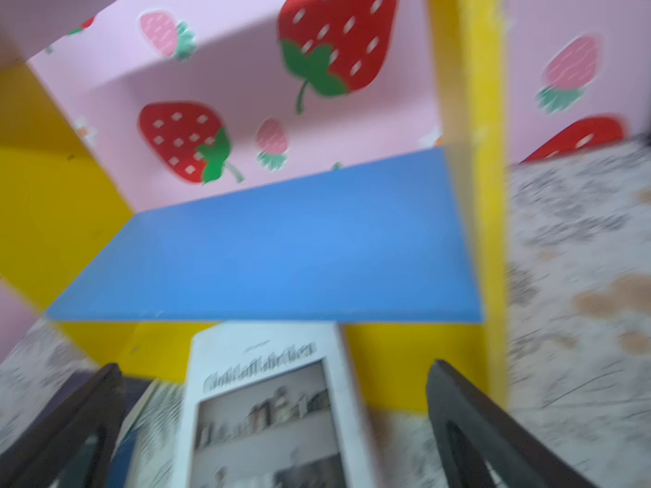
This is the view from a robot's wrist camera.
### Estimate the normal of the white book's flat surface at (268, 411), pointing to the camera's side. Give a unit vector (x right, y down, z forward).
x=-0.33, y=-0.64, z=-0.70

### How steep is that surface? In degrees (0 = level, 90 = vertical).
7°

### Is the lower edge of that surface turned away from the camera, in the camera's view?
no

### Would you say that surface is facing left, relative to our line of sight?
yes

